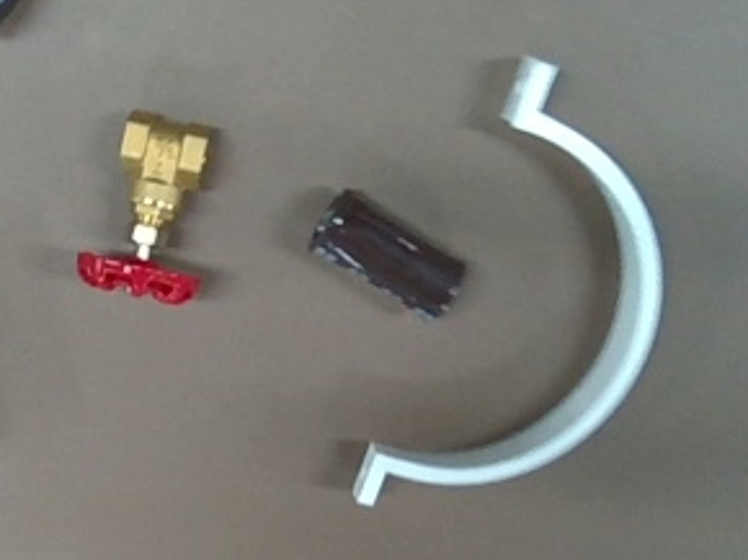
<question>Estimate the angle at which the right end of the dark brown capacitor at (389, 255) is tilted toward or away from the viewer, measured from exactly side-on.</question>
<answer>6 deg away from the viewer</answer>
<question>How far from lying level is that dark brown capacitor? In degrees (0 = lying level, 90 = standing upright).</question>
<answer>6 deg</answer>
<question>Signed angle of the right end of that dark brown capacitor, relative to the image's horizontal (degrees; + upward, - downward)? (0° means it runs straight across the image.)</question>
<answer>-33</answer>
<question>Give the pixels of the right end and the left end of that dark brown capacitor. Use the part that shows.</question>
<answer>(457, 299) and (322, 212)</answer>
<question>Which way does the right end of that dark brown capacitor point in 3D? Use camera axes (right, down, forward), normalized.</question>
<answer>(0.84, 0.54, 0.10)</answer>
